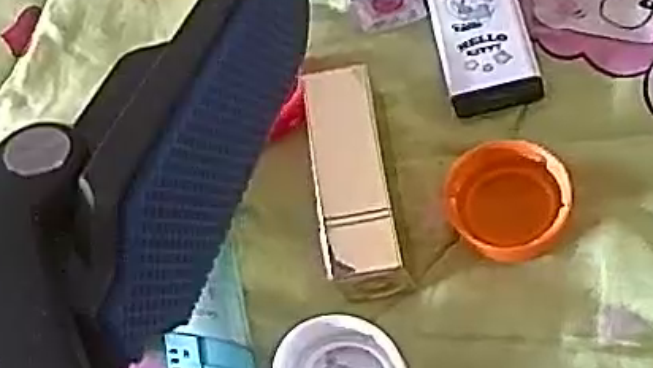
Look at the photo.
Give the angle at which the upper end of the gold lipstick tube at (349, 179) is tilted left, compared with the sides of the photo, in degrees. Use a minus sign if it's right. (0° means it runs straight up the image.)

7

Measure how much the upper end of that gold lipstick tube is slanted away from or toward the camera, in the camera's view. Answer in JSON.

{"direction": "away", "degrees": 25}

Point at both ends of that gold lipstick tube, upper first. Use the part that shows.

(336, 64) and (366, 294)

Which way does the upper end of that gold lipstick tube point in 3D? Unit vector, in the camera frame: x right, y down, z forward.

x=-0.07, y=-0.91, z=0.42

